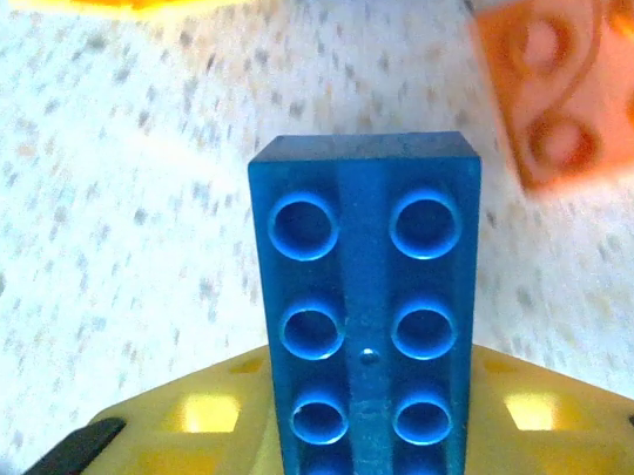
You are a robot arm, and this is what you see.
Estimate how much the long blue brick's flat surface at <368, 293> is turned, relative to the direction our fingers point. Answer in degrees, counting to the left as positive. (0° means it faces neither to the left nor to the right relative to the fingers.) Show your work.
Normal (right, down, forward): x=-0.14, y=0.37, z=-0.92
Fingers: x=0.10, y=-0.52, z=0.85
Result: 2

